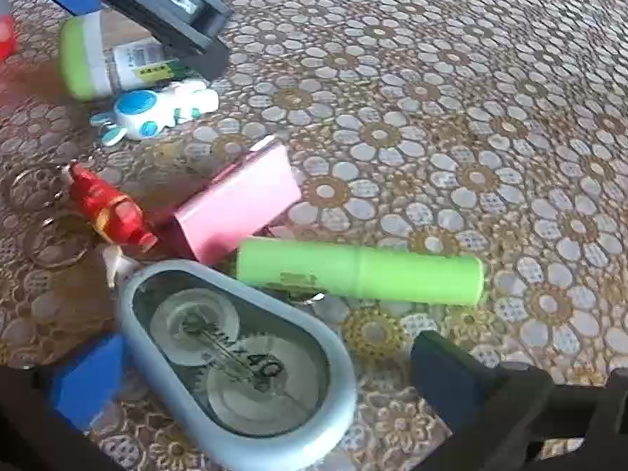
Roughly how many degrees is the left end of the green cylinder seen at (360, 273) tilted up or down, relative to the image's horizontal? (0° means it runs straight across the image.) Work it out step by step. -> Ends: left (236, 258); right (483, 286)
Result: up by 6°
